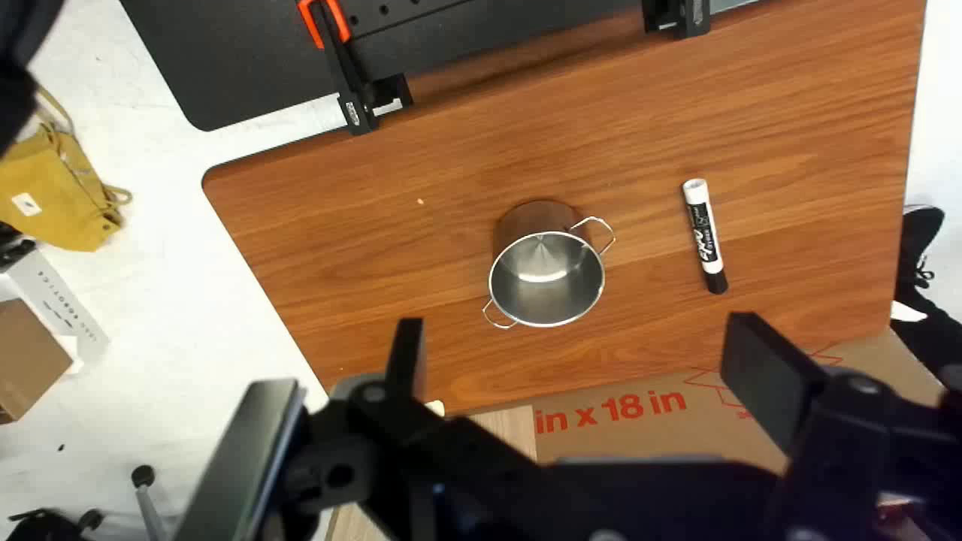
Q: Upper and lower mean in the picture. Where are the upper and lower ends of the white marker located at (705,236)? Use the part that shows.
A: (692,178) and (718,294)
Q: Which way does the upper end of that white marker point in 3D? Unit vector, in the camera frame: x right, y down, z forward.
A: (-0.39, -0.75, -0.54)
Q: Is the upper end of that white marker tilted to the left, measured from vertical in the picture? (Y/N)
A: Y
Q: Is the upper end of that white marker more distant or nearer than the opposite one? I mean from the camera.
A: Nearer
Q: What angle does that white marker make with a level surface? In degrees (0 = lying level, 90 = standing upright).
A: 4°
